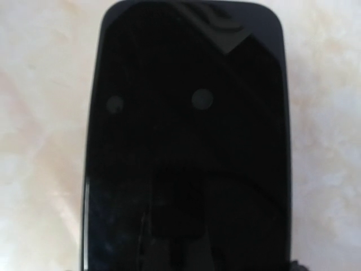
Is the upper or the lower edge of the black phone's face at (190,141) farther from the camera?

upper

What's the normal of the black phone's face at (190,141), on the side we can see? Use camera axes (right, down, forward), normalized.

(-0.03, -0.17, -0.98)

